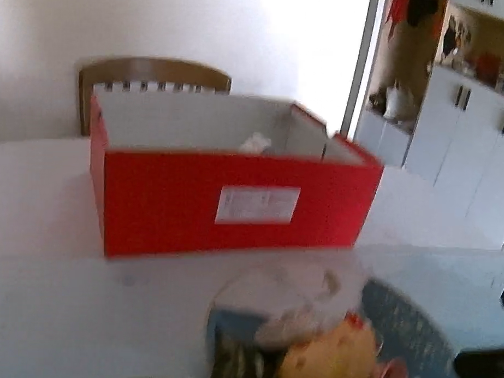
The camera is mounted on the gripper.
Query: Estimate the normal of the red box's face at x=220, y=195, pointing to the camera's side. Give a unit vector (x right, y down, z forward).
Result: x=0.35, y=0.52, z=-0.78
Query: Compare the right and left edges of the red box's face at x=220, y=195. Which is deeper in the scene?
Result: right
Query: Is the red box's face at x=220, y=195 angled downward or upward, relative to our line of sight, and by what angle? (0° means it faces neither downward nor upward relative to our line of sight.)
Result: down by 33°
